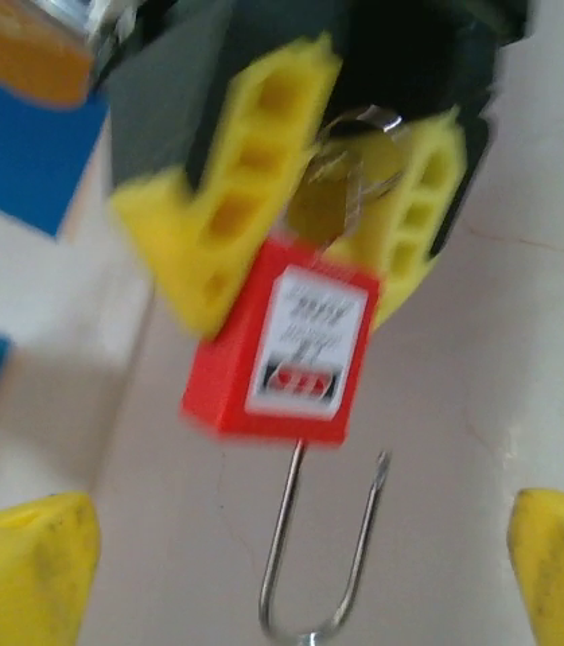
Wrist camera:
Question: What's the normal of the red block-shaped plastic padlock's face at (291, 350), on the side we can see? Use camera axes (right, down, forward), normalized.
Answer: x=0.57, y=0.15, z=-0.81

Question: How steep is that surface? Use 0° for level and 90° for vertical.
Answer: 89 degrees

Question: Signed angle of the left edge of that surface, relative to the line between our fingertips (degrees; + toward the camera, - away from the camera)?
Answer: 37

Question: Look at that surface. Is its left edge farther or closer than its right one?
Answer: closer

